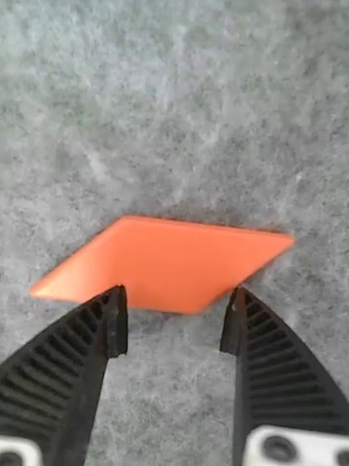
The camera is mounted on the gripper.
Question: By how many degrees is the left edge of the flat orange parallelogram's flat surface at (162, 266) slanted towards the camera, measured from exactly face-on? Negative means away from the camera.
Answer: 3

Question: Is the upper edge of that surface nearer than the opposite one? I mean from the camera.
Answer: Yes

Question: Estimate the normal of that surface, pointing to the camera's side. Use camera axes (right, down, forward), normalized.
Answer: x=0.09, y=0.22, z=-0.97

